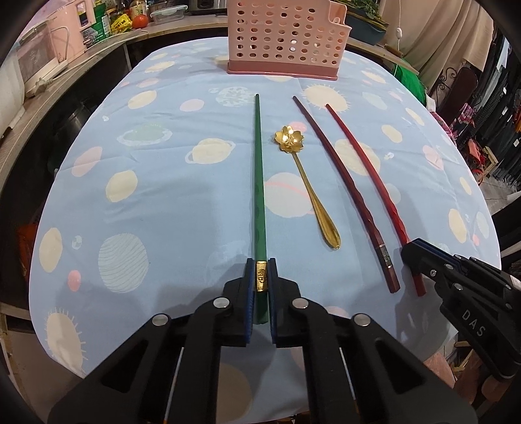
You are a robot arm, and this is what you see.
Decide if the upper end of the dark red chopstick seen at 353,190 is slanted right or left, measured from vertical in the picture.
Left

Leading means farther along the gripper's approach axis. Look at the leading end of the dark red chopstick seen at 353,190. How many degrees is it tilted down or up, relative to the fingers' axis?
Up by 48 degrees

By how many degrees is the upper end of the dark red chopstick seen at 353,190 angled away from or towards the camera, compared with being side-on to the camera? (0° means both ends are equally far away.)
Away from the camera by 29 degrees

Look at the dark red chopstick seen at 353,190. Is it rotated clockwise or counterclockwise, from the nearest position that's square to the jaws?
Counterclockwise

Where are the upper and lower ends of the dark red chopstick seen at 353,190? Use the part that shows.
293,96 and 395,292

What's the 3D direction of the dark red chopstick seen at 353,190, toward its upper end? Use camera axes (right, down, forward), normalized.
[-0.26, -0.86, 0.43]

